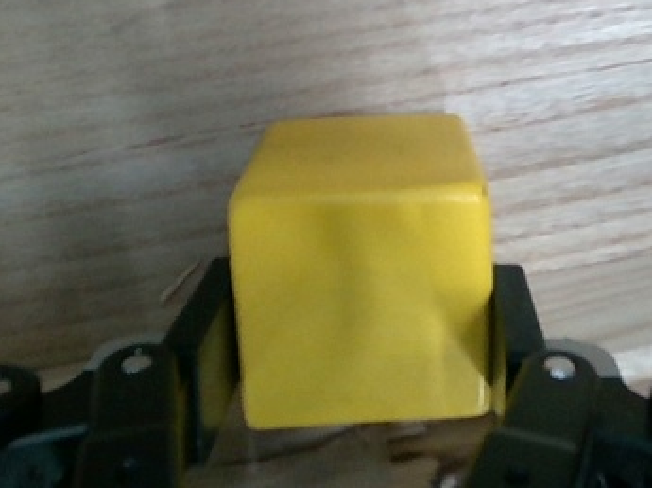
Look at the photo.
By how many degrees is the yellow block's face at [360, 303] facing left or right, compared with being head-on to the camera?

left by 3°

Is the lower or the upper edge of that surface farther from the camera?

lower

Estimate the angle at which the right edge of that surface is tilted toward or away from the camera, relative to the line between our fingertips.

away by 1°

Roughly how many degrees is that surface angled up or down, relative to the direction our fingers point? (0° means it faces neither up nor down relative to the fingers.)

0°

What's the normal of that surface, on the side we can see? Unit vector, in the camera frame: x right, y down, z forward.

[-0.09, 0.37, -0.92]

